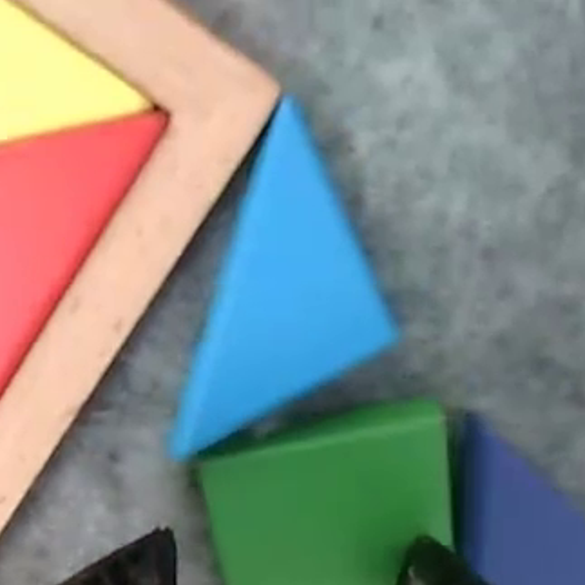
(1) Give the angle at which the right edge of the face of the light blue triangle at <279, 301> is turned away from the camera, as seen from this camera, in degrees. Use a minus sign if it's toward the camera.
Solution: 7
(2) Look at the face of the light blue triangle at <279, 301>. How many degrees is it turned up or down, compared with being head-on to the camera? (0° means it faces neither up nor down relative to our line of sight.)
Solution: Down by 11°
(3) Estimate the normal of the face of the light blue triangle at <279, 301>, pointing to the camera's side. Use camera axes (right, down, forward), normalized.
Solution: (0.13, 0.18, -0.98)
